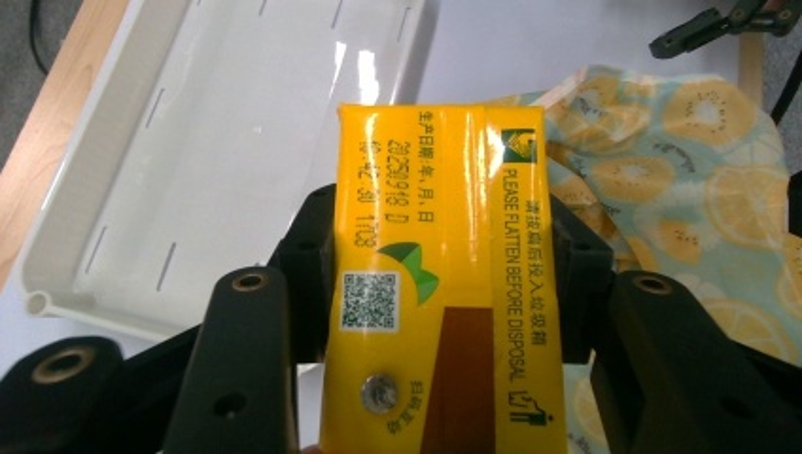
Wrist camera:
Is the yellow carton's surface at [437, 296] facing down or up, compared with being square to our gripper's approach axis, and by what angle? 33° up
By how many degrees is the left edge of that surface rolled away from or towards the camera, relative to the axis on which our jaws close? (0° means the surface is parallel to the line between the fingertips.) 0°
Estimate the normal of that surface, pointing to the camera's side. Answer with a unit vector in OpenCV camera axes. x=0.00, y=-0.27, z=-0.96
